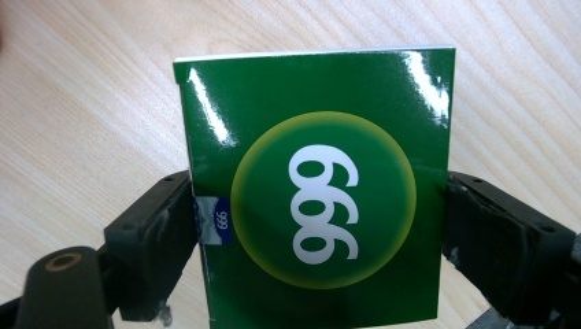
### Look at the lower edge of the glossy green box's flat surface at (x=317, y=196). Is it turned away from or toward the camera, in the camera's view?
Away from the camera

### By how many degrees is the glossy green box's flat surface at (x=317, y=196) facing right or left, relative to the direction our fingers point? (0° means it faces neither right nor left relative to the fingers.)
Right by 1 degree

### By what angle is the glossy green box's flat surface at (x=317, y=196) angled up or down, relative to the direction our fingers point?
Up by 5 degrees

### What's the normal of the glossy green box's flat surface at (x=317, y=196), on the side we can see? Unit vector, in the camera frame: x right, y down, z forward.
[0.03, 0.22, -0.98]

